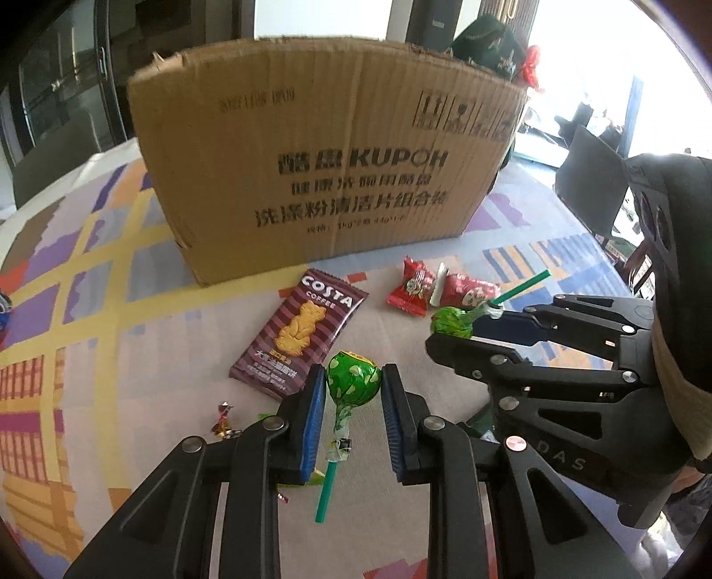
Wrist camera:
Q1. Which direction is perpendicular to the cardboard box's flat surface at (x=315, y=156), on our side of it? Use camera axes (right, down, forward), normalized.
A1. x=0.33, y=0.81, z=-0.48

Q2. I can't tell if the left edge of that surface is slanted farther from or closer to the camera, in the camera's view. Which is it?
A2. closer

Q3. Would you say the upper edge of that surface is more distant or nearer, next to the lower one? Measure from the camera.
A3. nearer

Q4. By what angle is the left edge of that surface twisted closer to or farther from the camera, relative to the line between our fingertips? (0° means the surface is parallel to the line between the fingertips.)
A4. 19° closer

